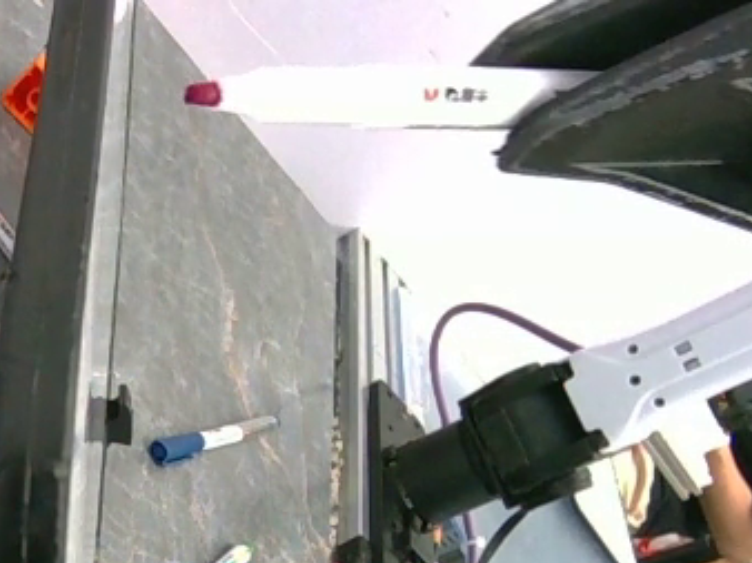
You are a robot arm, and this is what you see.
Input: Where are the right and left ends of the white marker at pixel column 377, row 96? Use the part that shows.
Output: column 588, row 98 and column 186, row 95
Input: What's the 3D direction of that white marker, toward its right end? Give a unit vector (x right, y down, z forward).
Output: x=0.78, y=-0.03, z=0.63
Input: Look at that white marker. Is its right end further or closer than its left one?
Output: further
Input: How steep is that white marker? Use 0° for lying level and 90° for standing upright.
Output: 29 degrees
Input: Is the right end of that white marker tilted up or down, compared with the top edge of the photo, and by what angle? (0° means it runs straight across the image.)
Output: 0 degrees
